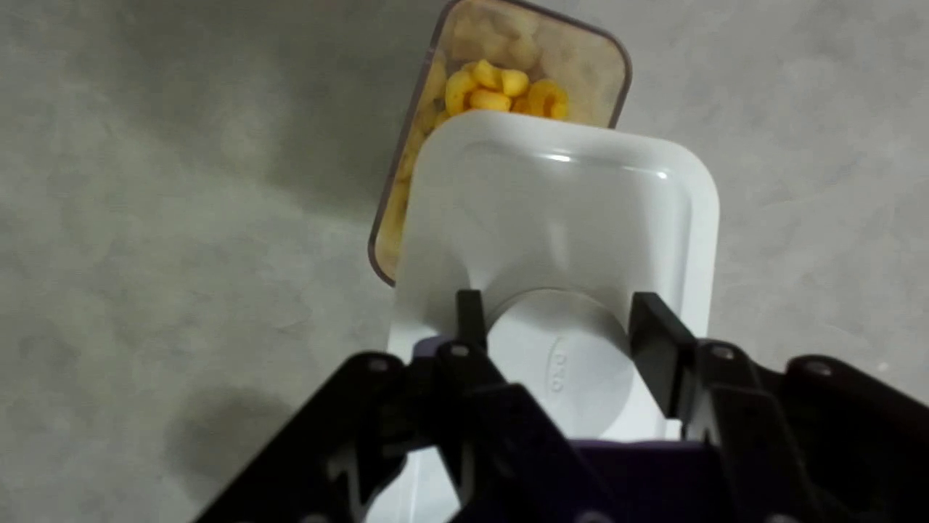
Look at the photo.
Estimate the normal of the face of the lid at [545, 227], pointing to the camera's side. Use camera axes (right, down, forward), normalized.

[0.13, 0.05, -0.99]

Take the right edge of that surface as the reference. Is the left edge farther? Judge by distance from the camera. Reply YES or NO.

NO

